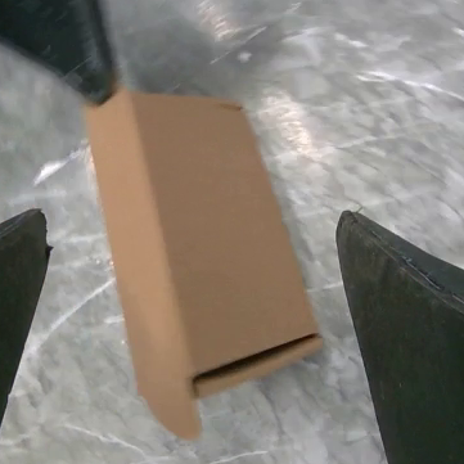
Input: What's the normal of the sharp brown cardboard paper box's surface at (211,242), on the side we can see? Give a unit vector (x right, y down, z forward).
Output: (0.69, -0.33, -0.64)
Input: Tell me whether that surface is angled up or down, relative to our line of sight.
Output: up
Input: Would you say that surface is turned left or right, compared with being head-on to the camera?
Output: right
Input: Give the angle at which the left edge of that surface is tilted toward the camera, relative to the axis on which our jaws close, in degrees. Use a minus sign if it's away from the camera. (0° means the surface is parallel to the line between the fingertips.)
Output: 42
